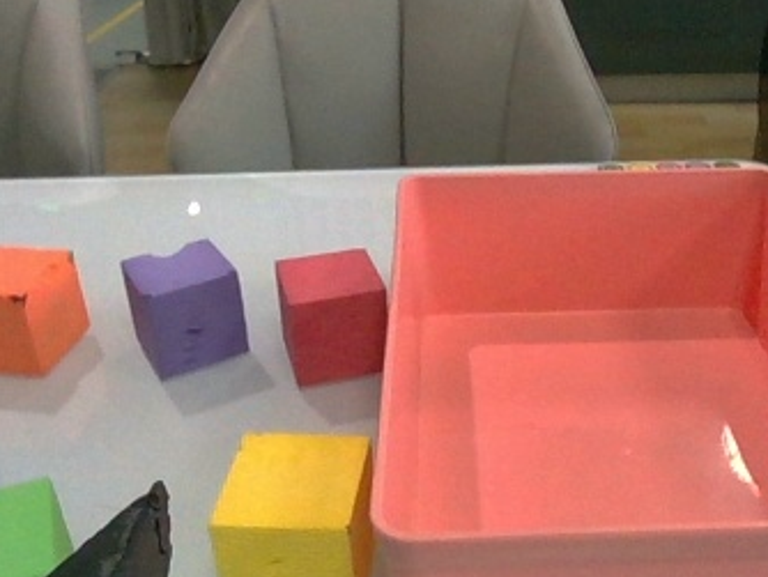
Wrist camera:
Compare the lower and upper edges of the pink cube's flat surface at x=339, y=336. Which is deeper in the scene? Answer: The lower edge
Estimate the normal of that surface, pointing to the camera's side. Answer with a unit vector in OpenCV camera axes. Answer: [0.19, 0.50, -0.85]
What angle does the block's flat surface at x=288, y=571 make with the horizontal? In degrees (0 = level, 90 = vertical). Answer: 90°
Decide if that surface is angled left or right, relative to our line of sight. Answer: Left
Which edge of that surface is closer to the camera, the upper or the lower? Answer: The upper edge
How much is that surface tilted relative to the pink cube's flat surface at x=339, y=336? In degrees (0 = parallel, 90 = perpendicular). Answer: 18°
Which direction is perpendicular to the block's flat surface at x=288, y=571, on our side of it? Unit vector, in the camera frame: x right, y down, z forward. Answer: [-0.13, 0.49, -0.86]
